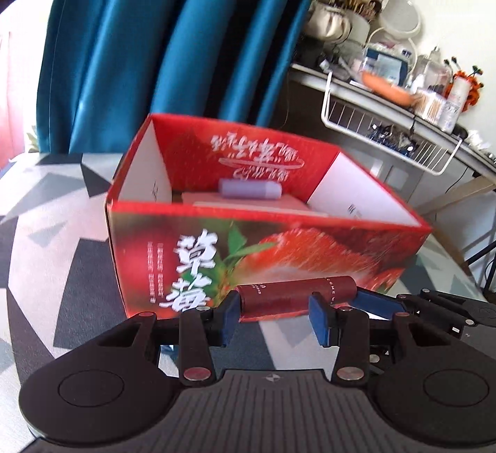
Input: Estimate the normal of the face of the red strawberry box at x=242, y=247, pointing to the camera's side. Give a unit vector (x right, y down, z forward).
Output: [0.22, 0.58, -0.78]
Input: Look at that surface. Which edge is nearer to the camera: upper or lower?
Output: The upper edge.
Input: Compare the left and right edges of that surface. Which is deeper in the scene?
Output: The right edge.
